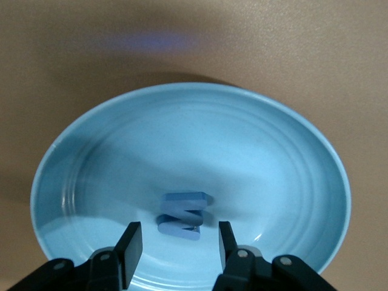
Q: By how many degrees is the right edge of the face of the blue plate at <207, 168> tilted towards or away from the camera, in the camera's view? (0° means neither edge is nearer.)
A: Away from the camera by 5°
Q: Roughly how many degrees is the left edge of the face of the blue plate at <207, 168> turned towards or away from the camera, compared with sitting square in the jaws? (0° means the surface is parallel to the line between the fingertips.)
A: Towards the camera by 1°
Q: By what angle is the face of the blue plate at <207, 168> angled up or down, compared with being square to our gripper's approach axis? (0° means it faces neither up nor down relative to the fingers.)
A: Down by 21°
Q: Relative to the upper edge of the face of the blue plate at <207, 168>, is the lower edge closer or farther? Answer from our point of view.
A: Farther
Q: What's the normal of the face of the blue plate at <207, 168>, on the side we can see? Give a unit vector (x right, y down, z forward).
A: (0.02, 0.45, -0.89)
